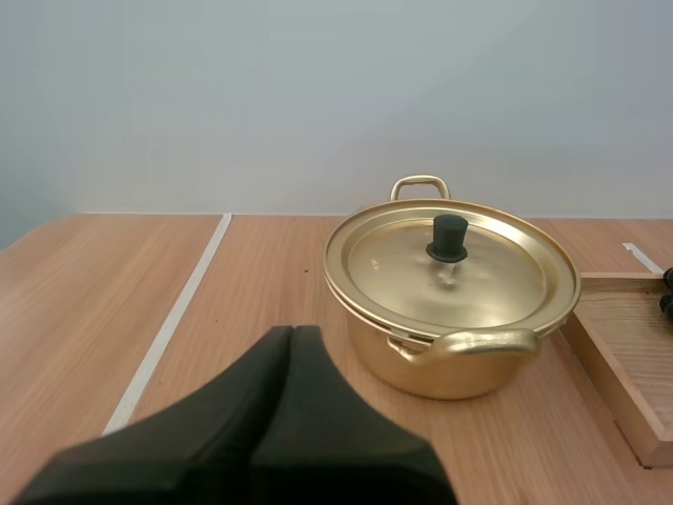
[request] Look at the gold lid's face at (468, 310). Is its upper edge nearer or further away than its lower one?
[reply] Further away.
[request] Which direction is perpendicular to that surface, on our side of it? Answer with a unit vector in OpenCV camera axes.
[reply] x=-0.02, y=-0.84, z=-0.53
